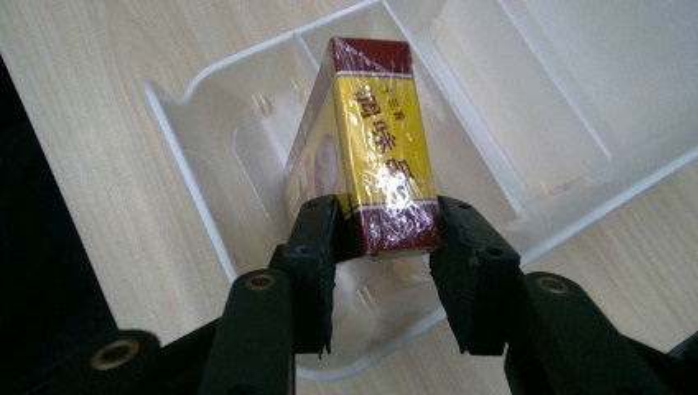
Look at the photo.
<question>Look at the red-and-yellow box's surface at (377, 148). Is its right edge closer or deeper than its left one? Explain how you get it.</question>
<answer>Normal (right, down, forward): (0.17, -0.18, -0.97)
Result: Deeper.</answer>
